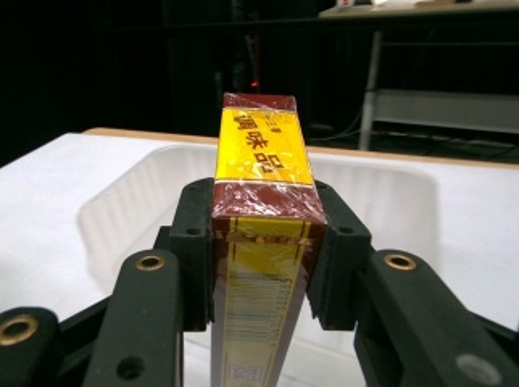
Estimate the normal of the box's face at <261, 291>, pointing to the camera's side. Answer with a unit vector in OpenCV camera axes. x=0.05, y=0.59, z=-0.81
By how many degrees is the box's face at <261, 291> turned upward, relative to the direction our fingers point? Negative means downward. -18
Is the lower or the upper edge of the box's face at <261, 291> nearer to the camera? upper
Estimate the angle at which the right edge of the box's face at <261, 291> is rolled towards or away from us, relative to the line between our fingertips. 2 deg towards
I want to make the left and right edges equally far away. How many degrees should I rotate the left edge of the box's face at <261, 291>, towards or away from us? turn it 4 deg away from us
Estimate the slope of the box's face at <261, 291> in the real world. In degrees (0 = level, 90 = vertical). 86 deg
